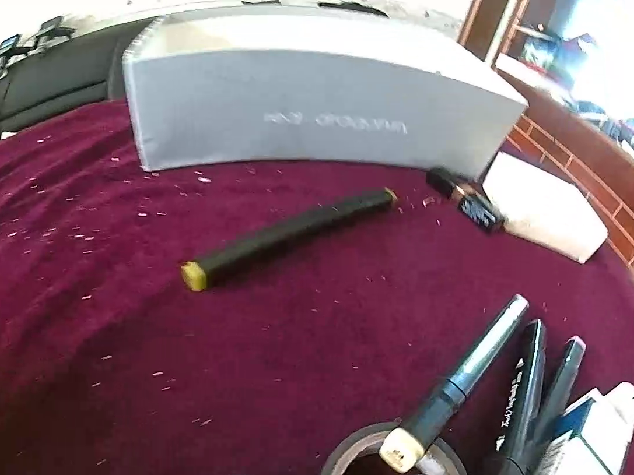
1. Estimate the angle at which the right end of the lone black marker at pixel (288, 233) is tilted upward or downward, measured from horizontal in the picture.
22° upward
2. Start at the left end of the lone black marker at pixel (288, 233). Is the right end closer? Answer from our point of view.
no
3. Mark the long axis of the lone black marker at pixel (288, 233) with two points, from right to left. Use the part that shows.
(396, 195) and (183, 281)
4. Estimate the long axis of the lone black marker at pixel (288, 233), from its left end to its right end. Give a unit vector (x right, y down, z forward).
x=0.75, y=-0.32, z=0.58
